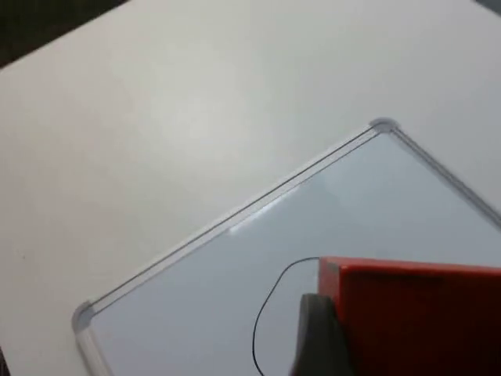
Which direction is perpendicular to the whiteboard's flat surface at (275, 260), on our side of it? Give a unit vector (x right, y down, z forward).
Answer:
(-0.15, -0.54, -0.83)
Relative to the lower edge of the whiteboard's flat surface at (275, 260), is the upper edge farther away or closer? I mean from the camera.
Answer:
Farther away
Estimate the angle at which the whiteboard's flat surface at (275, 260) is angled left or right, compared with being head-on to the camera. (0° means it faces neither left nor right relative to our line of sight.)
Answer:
7° left
